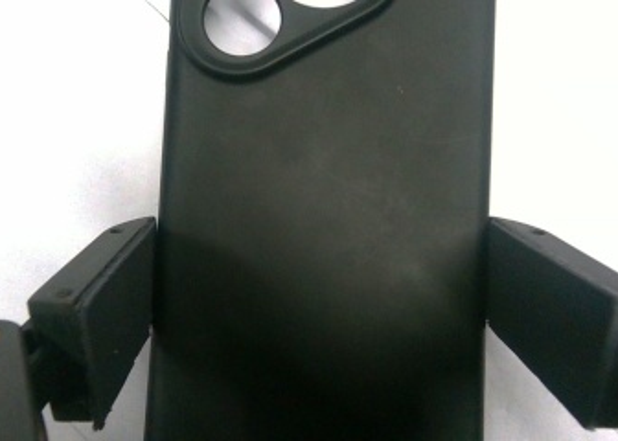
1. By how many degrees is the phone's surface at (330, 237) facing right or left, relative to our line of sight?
right by 6°
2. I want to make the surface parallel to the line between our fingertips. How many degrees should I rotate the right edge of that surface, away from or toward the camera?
turn it away from the camera by 2°
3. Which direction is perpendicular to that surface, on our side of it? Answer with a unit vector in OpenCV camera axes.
x=0.05, y=-0.01, z=-1.00
